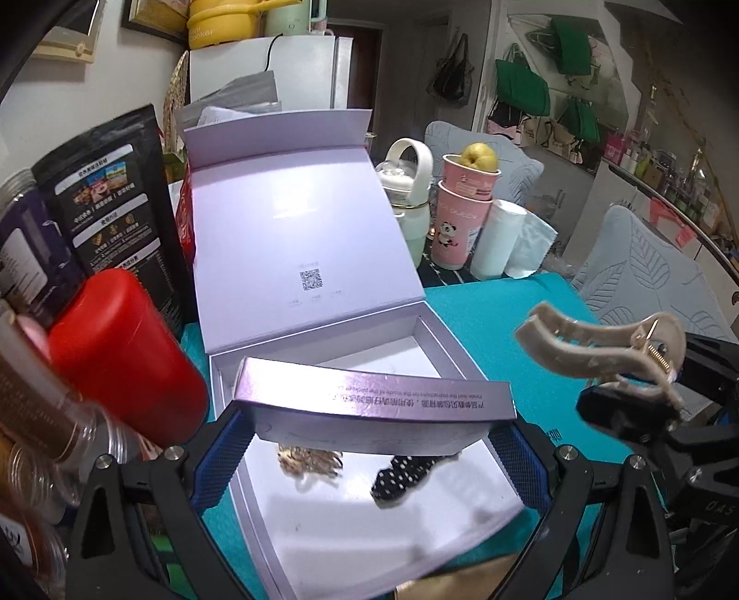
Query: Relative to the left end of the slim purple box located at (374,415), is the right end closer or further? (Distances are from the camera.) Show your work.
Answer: Ends: right (515,416); left (233,395)
Axis, left to right (right, down, forward): (0.98, 0.14, 0.13)
Result: further
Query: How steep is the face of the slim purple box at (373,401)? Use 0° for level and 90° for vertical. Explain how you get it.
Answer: Normal (right, down, forward): (0.21, -0.58, -0.79)
Up: (0.09, -0.73, -0.68)
Result: 12 degrees
